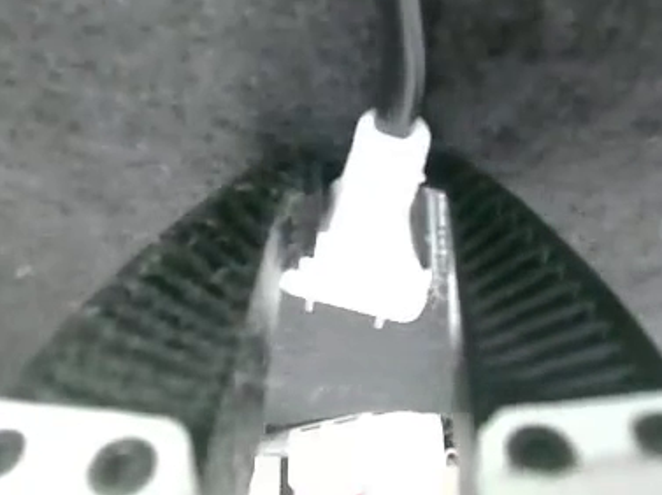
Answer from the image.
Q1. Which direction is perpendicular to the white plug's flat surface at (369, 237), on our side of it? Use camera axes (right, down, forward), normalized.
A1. (-0.02, 0.74, -0.68)

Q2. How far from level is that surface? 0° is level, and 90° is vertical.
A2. 20 degrees.

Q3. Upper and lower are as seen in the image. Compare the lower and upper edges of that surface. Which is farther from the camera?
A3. Lower.

